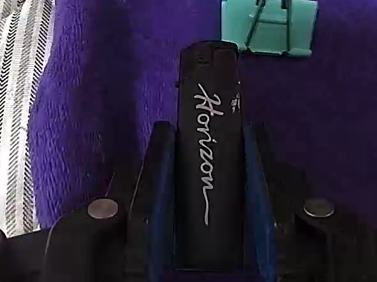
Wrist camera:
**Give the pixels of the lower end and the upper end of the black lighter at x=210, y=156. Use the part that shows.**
x=205, y=270 and x=215, y=41

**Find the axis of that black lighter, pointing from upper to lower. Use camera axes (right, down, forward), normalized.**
[-0.06, 0.96, -0.26]

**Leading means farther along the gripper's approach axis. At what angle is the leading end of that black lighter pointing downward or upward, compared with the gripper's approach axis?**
Upward by 44°

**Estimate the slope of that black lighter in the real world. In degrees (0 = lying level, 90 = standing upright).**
3°

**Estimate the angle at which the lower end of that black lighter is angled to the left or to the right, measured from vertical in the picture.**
To the left by 2°

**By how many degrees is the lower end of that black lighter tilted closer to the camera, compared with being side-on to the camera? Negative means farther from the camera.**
14

